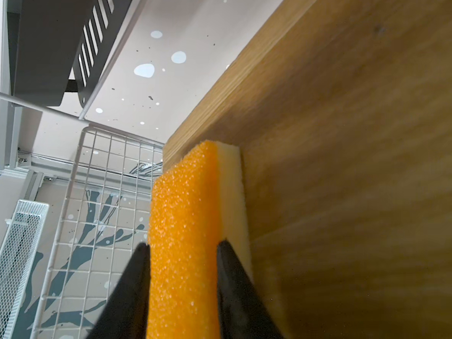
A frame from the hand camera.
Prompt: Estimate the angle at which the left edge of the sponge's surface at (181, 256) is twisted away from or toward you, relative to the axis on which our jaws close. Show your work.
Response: Normal (right, down, forward): [-0.77, -0.19, -0.60]
Line between the fingertips: [0.98, -0.02, 0.17]
Result: away from me by 59°

